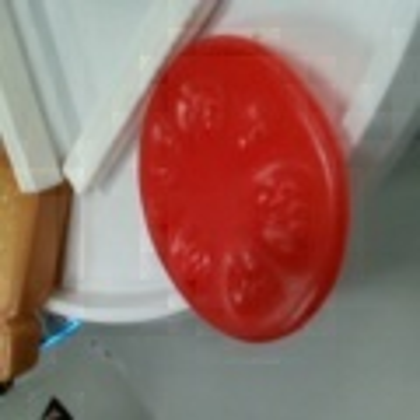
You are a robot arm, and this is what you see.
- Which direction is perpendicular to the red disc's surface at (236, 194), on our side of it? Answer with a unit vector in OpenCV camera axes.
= (-0.74, 0.12, -0.67)
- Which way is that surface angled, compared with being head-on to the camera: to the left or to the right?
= Left
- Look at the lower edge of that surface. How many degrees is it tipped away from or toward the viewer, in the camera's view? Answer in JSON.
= {"direction": "away", "degrees": 8}
